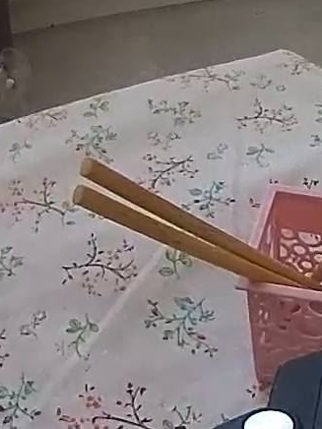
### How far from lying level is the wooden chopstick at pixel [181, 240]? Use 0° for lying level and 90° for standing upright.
50 degrees.

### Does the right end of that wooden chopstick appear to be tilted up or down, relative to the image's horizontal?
Down.

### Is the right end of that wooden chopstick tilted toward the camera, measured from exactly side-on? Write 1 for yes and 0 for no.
0

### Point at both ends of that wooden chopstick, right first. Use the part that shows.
[290, 287] and [74, 190]

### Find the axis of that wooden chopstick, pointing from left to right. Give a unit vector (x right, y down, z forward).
[0.68, 0.32, 0.66]

